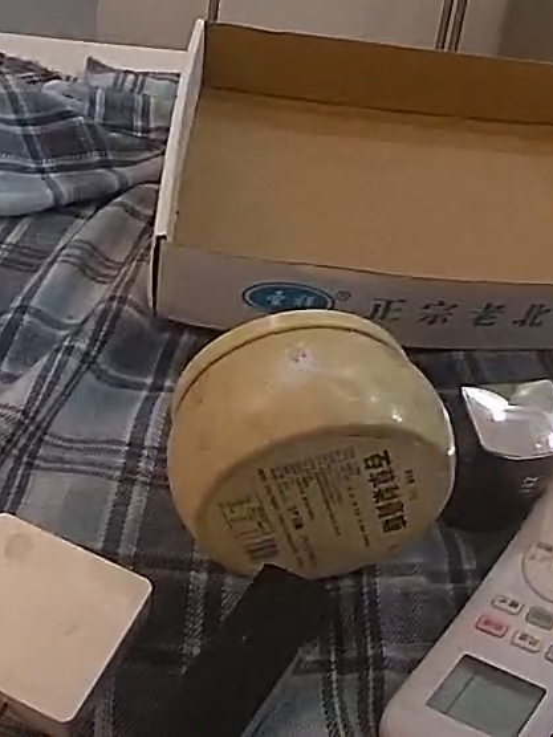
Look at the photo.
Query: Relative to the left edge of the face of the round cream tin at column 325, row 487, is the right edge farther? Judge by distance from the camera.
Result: Yes
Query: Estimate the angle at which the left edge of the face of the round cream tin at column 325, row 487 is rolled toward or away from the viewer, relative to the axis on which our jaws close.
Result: 8 degrees toward
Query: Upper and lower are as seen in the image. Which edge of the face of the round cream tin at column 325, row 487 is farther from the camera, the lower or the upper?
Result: Lower
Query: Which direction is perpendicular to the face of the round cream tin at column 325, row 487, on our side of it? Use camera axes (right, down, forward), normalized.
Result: [0.17, 0.63, -0.76]
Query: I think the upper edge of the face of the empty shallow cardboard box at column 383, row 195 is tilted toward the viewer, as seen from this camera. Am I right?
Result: No
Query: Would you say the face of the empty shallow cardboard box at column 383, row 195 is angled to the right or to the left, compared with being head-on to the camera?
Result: Right
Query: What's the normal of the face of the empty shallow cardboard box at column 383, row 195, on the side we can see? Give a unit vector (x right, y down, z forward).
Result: [0.17, -0.63, -0.76]
